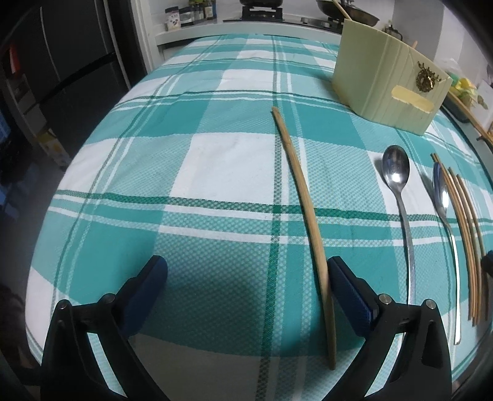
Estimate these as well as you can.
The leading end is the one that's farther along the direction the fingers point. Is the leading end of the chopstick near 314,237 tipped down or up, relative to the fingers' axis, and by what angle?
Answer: Up by 43°.
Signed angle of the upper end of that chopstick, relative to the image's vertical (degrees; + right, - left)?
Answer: -13
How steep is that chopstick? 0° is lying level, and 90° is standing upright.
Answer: 1°.
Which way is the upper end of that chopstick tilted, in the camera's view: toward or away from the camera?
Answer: Away.
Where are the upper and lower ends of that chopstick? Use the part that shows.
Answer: 273,106 and 333,369
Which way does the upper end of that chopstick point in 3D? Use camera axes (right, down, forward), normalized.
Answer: (-0.08, -0.84, 0.54)
